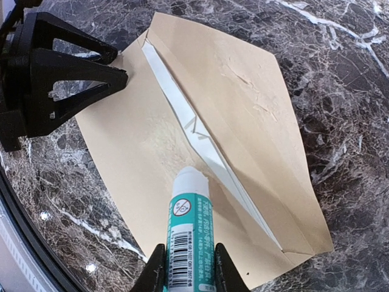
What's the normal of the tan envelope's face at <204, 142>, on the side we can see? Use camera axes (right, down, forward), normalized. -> [-0.32, -0.06, -0.95]
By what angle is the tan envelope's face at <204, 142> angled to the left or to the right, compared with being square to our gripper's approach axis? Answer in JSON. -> {"direction": "left", "degrees": 22}
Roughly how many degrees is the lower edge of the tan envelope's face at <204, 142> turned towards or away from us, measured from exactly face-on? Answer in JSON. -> {"direction": "towards", "degrees": 5}
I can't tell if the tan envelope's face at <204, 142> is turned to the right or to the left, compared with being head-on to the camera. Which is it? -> Left
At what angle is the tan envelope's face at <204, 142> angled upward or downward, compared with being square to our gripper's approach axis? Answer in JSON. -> {"direction": "up", "degrees": 29}
